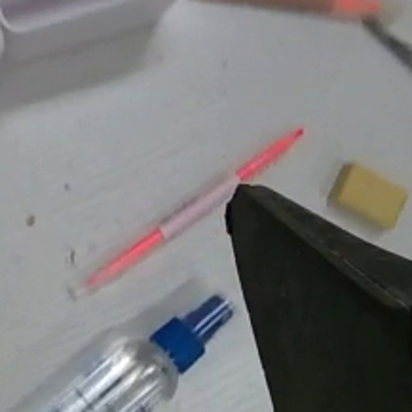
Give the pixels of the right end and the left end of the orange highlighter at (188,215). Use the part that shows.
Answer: (304,129) and (74,297)
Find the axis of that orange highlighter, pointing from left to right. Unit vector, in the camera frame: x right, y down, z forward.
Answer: x=0.77, y=-0.58, z=0.25
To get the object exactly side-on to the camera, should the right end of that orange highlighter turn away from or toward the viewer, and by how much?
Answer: turn it toward the viewer by 13 degrees
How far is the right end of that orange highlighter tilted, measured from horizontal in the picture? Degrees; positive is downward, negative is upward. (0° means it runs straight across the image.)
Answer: -36
